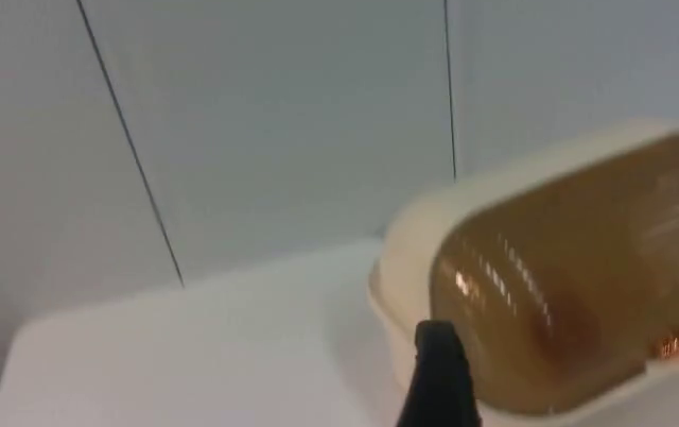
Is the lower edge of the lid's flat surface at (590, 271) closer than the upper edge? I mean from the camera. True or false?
true
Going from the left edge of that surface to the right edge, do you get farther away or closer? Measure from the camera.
farther away
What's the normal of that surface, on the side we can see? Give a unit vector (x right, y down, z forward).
(0.24, -0.27, -0.93)
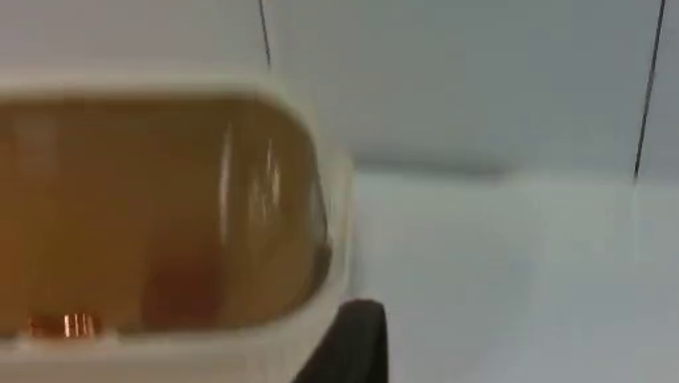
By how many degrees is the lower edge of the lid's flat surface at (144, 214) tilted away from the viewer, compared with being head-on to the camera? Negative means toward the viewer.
-4
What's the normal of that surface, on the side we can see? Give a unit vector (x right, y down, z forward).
(-0.03, -0.10, -0.99)
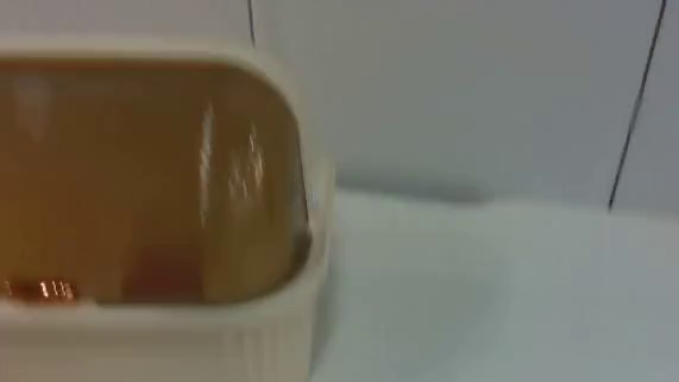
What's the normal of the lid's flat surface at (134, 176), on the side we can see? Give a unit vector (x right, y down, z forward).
(0.00, -0.18, -0.98)
